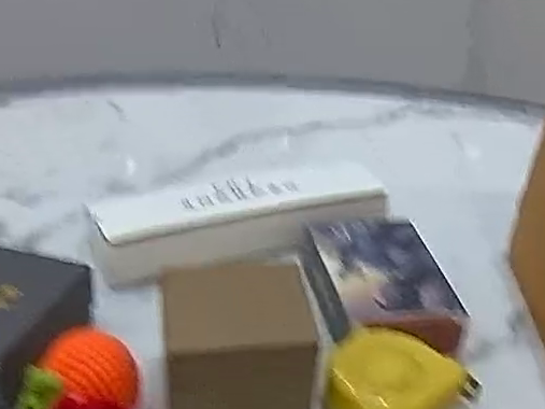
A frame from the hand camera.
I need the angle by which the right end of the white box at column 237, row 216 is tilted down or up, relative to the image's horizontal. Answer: 14° up
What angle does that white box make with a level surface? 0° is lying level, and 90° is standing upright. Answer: 3°
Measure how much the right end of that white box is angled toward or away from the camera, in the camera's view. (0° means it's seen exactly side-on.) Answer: 20° away
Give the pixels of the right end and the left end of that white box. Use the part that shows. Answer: column 384, row 183 and column 93, row 258
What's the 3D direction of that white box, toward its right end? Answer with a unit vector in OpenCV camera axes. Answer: x=0.91, y=-0.20, z=0.37
